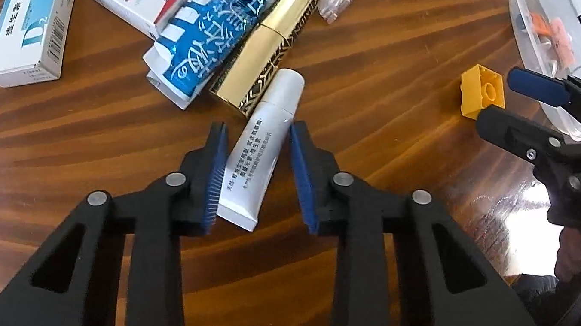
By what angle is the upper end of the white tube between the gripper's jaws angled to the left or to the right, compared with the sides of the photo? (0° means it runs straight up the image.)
21° right
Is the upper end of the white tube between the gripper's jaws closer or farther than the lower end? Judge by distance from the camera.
farther
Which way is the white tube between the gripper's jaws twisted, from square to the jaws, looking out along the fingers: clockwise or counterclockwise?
CW
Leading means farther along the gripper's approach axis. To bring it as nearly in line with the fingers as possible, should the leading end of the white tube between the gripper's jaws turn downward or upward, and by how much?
turn it 49° down
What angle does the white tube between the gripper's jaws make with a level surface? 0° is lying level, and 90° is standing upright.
2°
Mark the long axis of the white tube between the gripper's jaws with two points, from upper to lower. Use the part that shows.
(288, 69) and (229, 223)
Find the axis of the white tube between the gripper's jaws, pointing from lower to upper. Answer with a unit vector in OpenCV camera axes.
(0.32, -0.94, 0.12)
